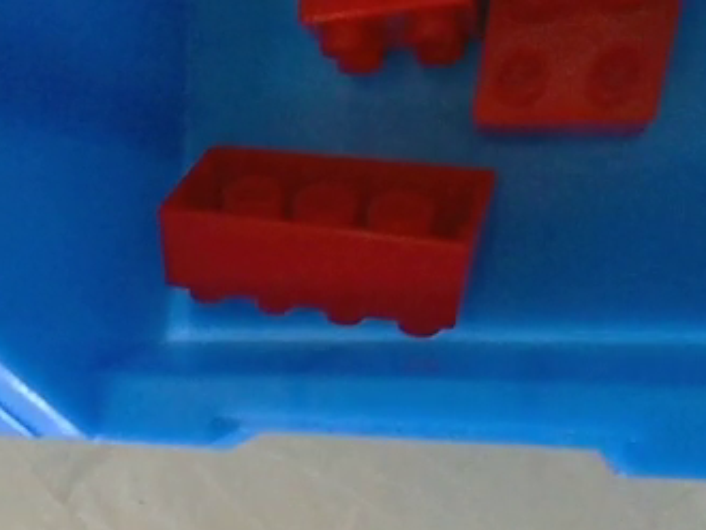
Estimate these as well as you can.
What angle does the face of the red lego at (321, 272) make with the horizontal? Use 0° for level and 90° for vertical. 30 degrees
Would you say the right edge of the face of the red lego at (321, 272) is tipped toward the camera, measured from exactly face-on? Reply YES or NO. YES
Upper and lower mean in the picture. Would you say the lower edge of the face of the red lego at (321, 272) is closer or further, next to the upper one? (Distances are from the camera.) Further
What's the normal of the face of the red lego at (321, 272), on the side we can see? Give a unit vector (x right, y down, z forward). [-0.28, 0.50, -0.82]
